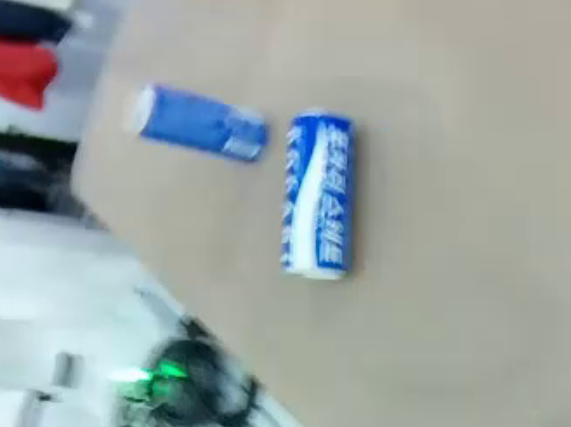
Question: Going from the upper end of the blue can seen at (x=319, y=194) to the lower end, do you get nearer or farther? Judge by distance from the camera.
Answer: nearer

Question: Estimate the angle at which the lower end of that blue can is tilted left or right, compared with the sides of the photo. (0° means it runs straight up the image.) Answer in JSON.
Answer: {"direction": "left", "degrees": 3}

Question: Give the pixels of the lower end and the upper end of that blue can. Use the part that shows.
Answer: (x=314, y=277) and (x=323, y=112)

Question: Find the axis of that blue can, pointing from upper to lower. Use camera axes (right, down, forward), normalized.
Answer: [-0.05, 0.99, -0.16]

